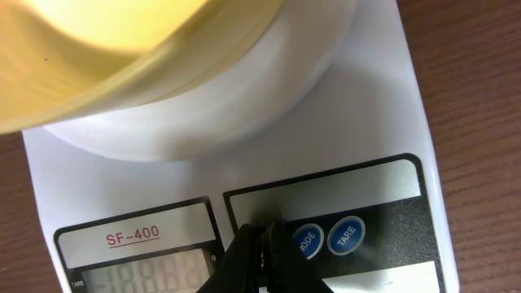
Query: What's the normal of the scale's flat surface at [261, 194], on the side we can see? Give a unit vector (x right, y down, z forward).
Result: [-0.12, 0.09, -0.99]
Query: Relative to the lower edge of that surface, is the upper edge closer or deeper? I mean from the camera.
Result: Closer
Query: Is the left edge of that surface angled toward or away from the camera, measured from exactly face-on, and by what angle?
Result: Away from the camera by 7 deg
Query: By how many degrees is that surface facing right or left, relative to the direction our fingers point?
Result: Left by 7 deg
